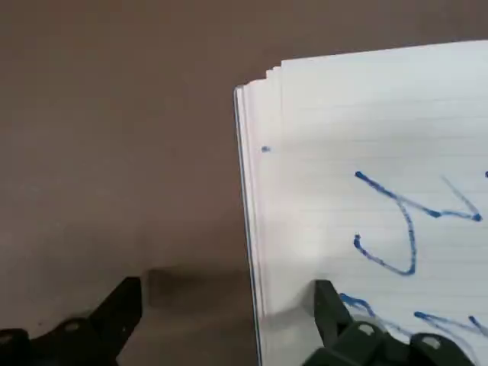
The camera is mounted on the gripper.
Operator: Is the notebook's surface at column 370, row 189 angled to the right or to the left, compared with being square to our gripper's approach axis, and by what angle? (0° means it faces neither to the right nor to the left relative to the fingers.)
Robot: Left by 6 deg.
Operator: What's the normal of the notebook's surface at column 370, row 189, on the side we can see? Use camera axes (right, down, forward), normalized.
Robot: (-0.12, 0.03, -0.99)
